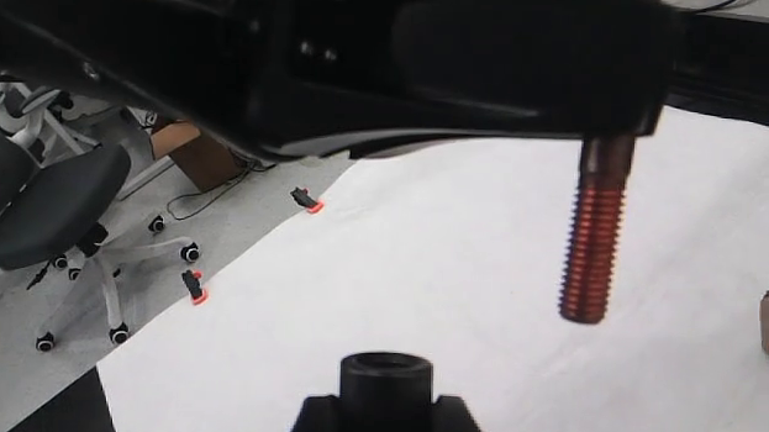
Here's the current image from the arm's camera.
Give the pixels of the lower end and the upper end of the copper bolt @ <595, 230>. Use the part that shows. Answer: <581, 323> and <610, 134>
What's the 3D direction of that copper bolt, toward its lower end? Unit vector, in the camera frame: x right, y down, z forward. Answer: x=-0.06, y=0.98, z=0.17
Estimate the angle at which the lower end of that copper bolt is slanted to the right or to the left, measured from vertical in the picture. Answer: 9° left
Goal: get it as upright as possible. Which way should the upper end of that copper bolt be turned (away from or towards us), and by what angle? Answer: turn it 33° towards us
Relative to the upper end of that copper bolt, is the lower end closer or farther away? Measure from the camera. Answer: farther away
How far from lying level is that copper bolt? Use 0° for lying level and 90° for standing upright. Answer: 50°
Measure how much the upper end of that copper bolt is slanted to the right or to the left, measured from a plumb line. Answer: 27° right
